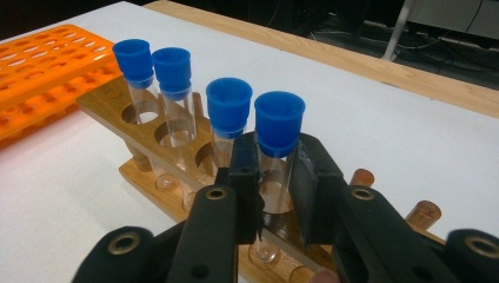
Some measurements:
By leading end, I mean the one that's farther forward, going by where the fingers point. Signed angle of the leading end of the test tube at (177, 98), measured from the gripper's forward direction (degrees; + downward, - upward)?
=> 64
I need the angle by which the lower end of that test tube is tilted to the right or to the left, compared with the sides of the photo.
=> 9 degrees to the right
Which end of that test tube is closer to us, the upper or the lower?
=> the upper end
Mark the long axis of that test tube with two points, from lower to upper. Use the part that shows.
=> (184, 145) and (169, 47)
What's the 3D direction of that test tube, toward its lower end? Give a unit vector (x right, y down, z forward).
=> [-0.07, 0.71, 0.70]
